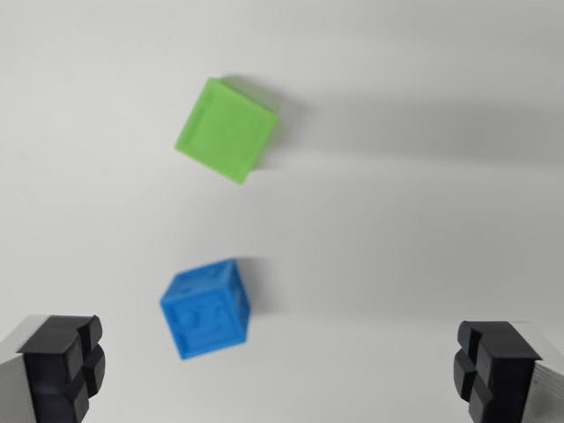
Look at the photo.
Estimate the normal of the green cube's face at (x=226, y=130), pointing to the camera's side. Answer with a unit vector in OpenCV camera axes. (0.01, 0.28, -0.96)
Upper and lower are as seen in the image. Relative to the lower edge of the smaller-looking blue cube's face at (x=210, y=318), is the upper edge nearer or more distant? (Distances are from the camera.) Nearer.
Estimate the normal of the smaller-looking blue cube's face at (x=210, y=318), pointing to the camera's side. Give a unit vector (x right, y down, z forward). (0.06, 0.24, -0.97)
